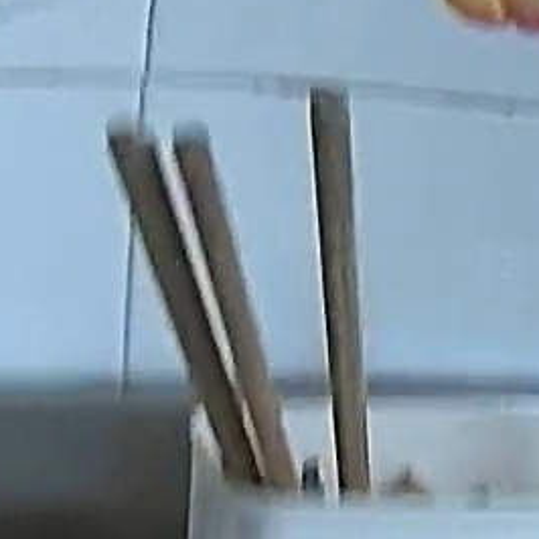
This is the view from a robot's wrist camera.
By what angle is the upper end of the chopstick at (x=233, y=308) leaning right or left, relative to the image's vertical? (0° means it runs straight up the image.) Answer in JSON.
{"direction": "left", "degrees": 15}

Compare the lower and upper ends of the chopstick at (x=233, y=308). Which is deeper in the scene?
lower

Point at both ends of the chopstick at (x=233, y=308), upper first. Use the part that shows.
(x=185, y=126) and (x=284, y=491)

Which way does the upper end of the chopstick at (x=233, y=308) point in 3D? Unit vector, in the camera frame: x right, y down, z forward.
x=-0.20, y=-0.82, z=-0.54

